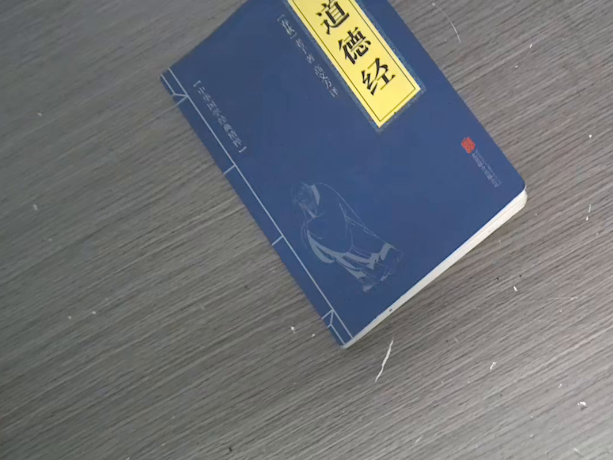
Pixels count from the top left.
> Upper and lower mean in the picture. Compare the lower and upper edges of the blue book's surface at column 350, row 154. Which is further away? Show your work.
Normal (right, down, forward): (-0.49, -0.24, -0.84)
Result: Upper
